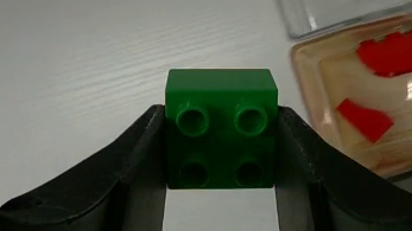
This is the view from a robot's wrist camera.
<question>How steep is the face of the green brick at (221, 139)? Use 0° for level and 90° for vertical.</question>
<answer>29 degrees</answer>
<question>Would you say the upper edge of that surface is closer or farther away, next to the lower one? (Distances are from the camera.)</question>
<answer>Closer</answer>
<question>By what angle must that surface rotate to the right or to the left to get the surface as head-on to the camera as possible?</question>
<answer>Turn it to the left by 5 degrees</answer>
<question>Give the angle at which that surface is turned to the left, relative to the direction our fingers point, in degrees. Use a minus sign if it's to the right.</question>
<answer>-6</answer>
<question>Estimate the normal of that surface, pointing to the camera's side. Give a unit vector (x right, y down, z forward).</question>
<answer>x=0.05, y=0.36, z=-0.93</answer>
